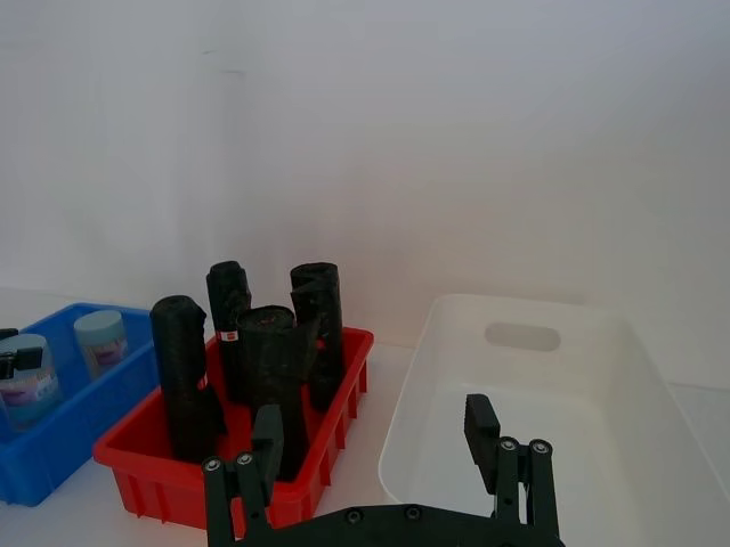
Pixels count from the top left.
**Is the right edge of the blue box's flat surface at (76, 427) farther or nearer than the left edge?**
Farther

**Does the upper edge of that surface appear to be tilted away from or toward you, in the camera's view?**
Toward

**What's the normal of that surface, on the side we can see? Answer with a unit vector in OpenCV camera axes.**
[0.96, 0.17, -0.21]

